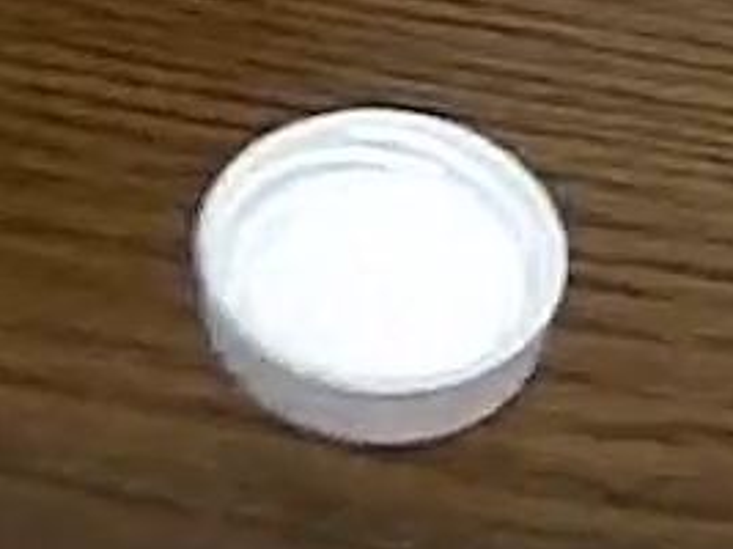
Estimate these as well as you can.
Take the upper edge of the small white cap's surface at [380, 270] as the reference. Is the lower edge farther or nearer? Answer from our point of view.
nearer
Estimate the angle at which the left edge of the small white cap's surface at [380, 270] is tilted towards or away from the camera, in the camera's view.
4 degrees towards
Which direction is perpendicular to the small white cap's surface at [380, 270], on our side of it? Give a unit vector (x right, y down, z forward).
x=0.05, y=-0.60, z=-0.80
